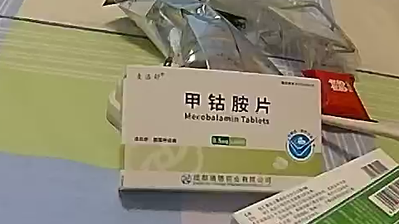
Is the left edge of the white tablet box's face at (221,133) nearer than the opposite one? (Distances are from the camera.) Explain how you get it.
Normal (right, down, forward): x=0.22, y=-0.17, z=-0.96
Result: Yes.
